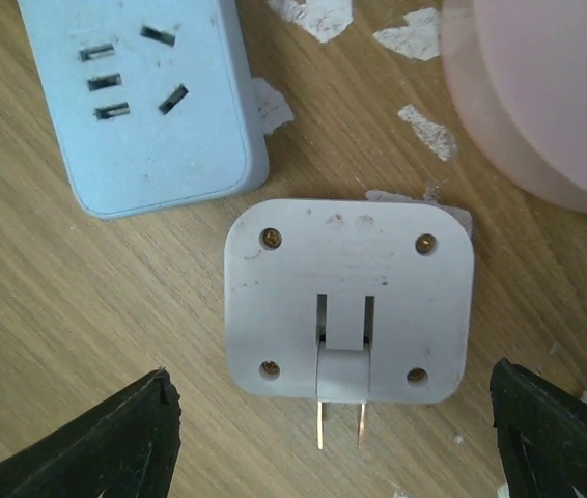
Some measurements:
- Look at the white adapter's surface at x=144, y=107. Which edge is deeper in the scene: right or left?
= the left edge
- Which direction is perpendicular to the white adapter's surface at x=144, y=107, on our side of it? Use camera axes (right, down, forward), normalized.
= (-0.12, 0.15, -0.98)
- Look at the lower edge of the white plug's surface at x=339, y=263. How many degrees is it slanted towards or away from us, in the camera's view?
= 10° away from us
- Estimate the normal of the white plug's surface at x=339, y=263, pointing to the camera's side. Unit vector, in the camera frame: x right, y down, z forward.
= (-0.13, 0.14, -0.98)
